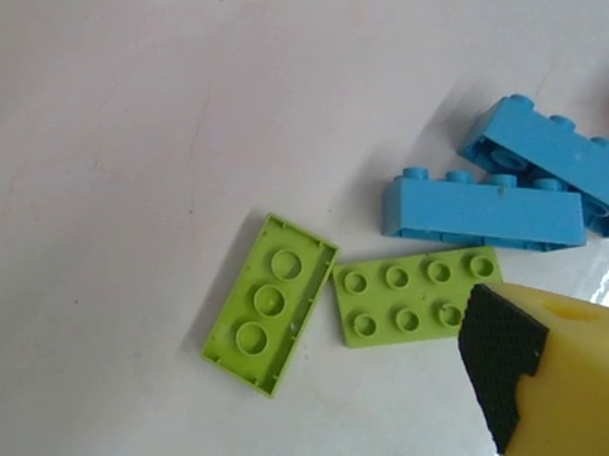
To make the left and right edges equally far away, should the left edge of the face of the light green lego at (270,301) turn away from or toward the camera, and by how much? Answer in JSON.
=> {"turn": "none", "degrees": 0}
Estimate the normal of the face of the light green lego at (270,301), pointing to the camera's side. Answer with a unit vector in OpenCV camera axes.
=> [0.06, -0.14, -0.99]
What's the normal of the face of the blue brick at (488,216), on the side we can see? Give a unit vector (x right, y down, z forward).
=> [0.09, -0.08, -0.99]
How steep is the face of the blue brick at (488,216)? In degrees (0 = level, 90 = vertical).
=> 2 deg
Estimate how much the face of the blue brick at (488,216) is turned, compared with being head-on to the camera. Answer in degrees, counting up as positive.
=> 7
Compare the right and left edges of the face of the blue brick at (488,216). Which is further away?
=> the right edge
